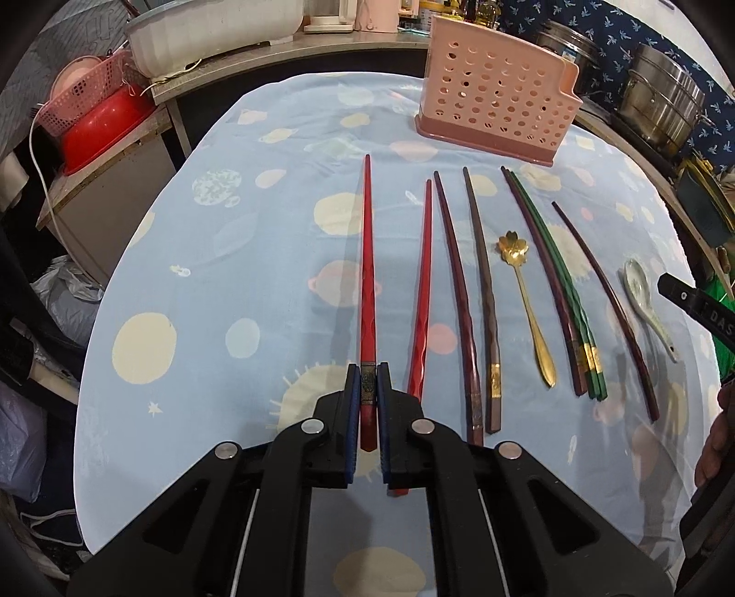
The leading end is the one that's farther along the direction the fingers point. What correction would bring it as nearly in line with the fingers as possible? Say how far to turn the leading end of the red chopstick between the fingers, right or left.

0°

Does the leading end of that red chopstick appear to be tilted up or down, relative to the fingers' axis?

up

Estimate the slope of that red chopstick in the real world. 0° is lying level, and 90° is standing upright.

9°

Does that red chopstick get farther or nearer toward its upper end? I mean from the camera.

farther

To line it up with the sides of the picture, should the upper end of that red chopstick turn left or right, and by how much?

0°

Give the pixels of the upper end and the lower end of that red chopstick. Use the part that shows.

(x=367, y=154) and (x=368, y=451)

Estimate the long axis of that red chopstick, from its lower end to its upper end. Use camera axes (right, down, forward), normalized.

(0.00, -0.79, 0.62)

